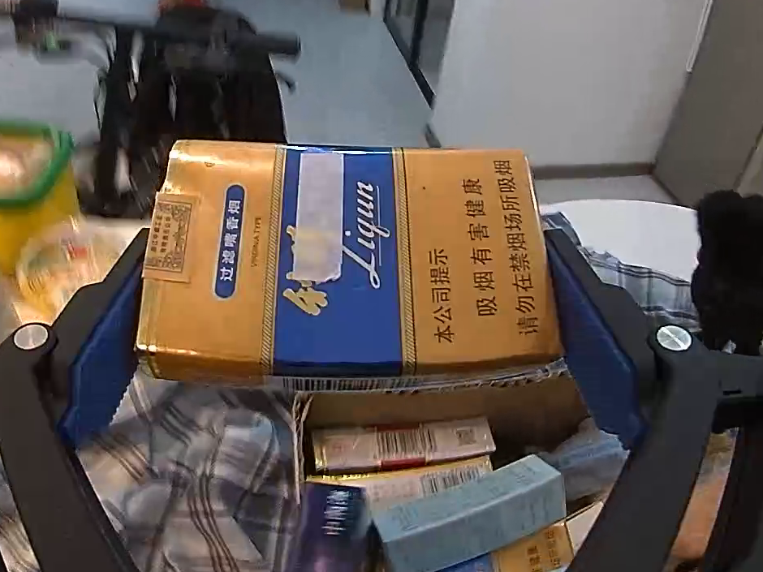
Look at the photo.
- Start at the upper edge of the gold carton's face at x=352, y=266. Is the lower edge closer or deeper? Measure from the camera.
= closer
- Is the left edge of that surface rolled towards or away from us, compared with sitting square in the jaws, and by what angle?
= 4 deg towards us
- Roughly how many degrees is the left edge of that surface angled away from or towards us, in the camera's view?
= 5 deg towards us
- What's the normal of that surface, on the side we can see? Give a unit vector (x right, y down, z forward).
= [0.13, -0.30, -0.95]
